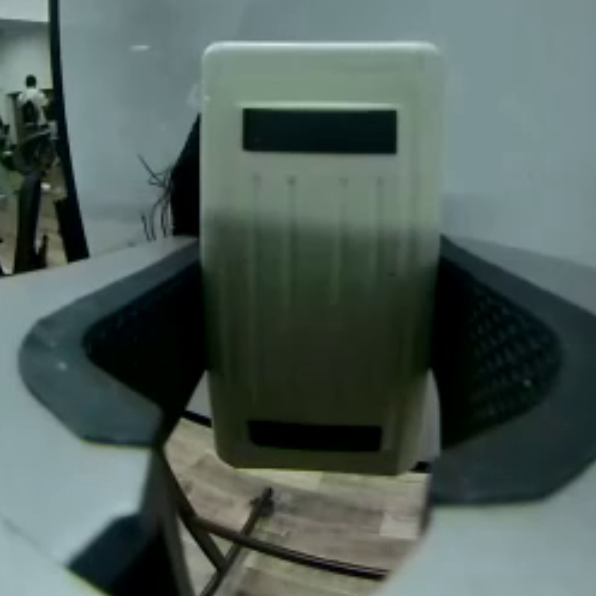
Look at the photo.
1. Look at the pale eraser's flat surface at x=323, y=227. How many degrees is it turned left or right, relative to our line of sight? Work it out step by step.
Normal (right, down, forward): x=-0.10, y=0.50, z=-0.86
Result: 2 deg left.
